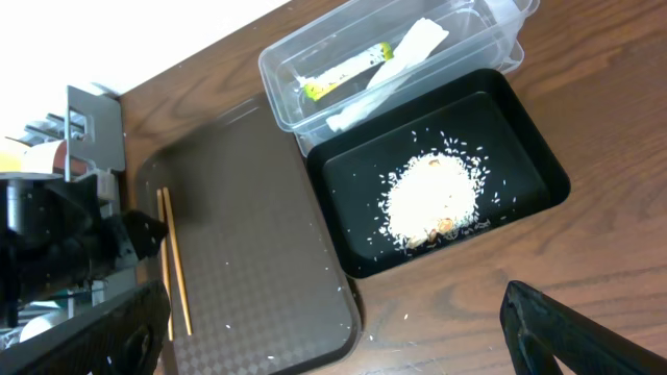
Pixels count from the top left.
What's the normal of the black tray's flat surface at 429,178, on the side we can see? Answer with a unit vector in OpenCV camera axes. (-0.30, -0.24, -0.92)
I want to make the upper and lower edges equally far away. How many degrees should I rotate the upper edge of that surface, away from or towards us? turn it towards us by 15°
